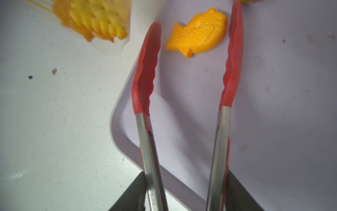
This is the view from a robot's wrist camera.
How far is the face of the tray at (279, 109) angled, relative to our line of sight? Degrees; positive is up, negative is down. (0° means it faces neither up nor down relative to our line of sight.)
3
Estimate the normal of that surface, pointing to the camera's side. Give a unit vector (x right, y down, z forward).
[-0.27, -0.07, -0.96]
